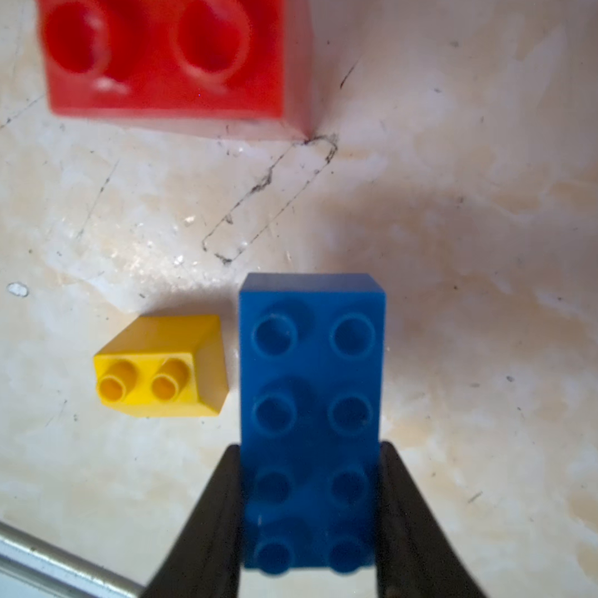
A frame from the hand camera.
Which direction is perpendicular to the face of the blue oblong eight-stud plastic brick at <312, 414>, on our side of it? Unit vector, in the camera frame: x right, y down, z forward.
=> (0.02, 0.18, -0.98)
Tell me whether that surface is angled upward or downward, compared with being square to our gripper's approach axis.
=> up
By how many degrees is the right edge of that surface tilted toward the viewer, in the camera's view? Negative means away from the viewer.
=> -4
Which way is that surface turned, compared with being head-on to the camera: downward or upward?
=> down
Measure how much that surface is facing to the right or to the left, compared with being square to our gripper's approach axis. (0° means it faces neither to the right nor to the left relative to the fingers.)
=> 1 degree right
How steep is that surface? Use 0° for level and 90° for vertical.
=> 10 degrees
